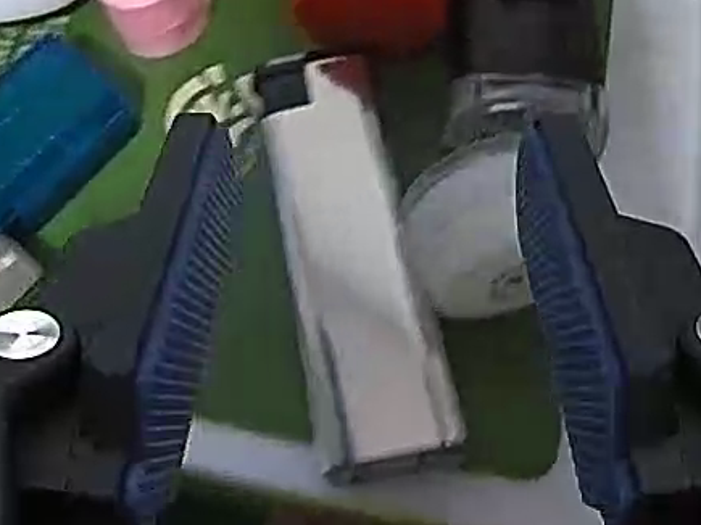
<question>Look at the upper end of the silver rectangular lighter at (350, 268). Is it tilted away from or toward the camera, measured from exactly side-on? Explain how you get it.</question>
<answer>Ends: upper (304, 64); lower (399, 470)
Axis, lower to upper (right, down, forward): [-0.20, -0.89, 0.41]
Result: away</answer>
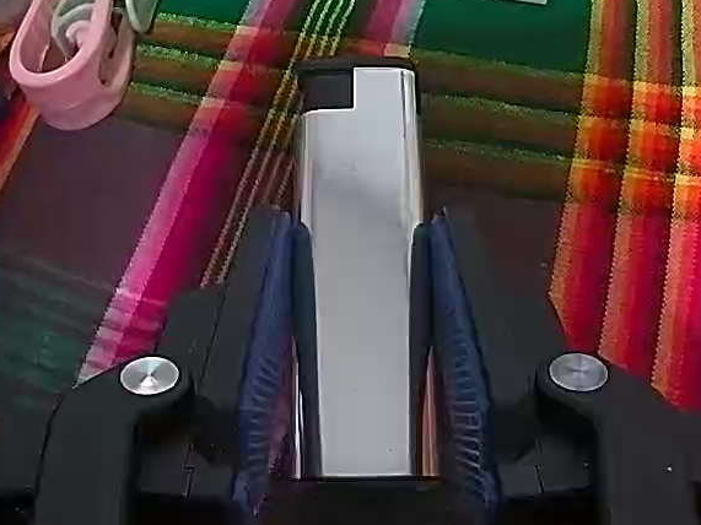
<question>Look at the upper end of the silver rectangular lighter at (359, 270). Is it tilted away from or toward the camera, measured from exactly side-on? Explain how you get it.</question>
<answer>Ends: upper (359, 60); lower (358, 479)
Axis, lower to upper (right, down, forward): [0.01, -0.93, 0.37]
Result: away</answer>
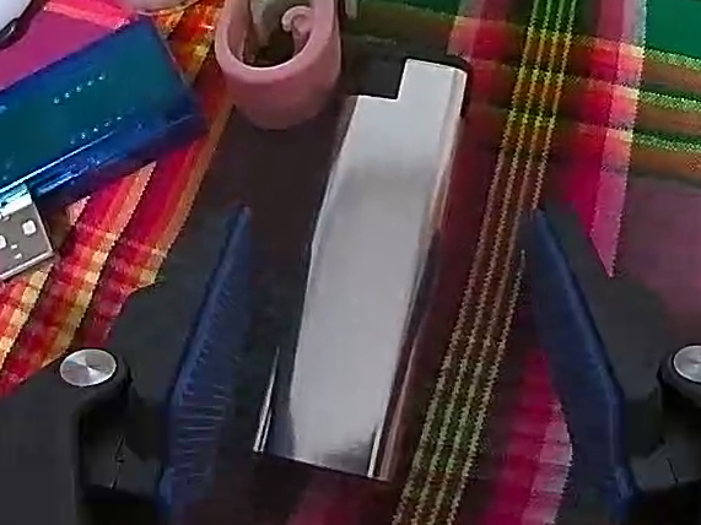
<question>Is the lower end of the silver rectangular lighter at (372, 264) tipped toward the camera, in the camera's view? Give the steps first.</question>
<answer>Ends: lower (318, 467); upper (424, 59)
Axis, upper to lower (right, down, forward): [-0.25, 0.93, -0.29]
Result: yes</answer>
